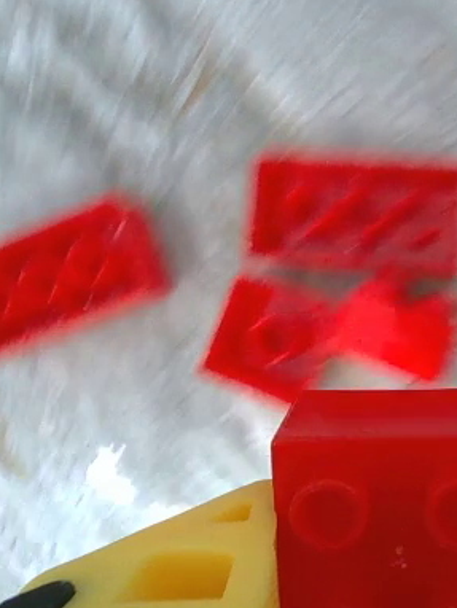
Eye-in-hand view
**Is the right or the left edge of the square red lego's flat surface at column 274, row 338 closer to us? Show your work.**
Normal (right, down, forward): [-0.34, 0.07, -0.94]
Result: the right edge

